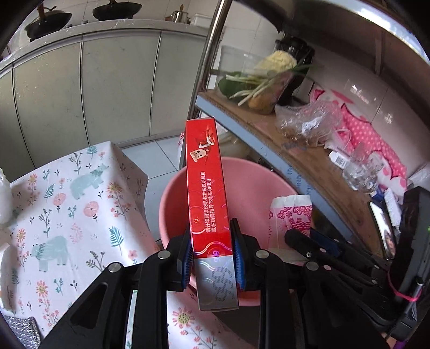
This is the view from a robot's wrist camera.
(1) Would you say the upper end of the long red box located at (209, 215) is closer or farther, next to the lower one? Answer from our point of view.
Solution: farther
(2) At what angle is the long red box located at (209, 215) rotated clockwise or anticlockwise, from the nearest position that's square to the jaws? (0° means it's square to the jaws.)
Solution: anticlockwise by 7 deg
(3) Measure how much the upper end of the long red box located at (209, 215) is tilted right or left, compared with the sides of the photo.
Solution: left by 6 deg
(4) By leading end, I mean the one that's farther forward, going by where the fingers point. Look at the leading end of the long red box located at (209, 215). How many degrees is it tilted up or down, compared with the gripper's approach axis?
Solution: up by 54 deg
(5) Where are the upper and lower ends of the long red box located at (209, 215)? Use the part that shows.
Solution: (200, 118) and (220, 311)
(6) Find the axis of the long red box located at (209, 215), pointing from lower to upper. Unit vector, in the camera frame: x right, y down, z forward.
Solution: [-0.11, -0.91, 0.40]
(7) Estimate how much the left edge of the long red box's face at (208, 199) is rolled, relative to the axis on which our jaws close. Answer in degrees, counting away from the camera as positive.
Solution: 0
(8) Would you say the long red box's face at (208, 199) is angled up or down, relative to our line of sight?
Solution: up
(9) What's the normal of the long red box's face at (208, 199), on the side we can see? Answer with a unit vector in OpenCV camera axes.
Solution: [0.01, -0.39, -0.92]
